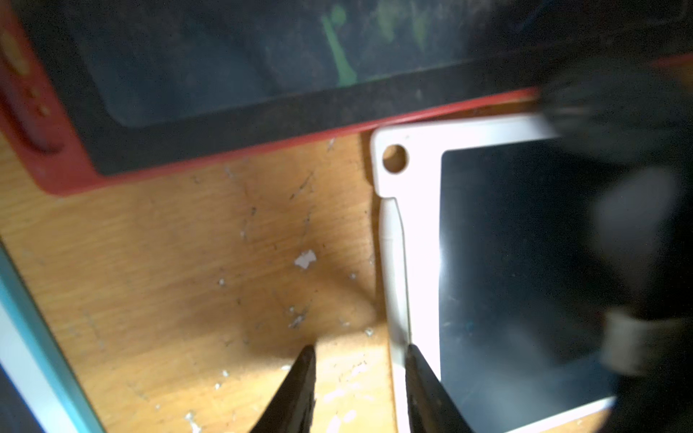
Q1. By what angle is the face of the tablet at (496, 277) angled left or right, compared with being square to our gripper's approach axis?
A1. 9° right

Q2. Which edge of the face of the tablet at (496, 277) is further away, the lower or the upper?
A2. lower

